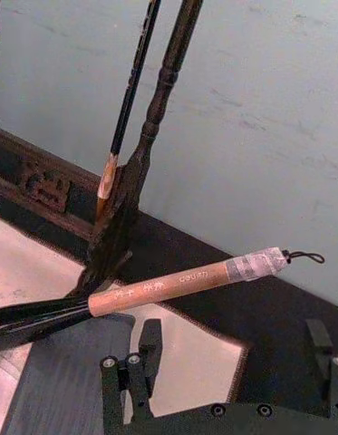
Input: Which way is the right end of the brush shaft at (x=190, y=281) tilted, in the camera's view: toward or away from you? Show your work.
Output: Ends: right (x=285, y=257); left (x=88, y=306)
Axis, left to right (right, down, forward): (0.95, -0.25, -0.19)
Result: toward
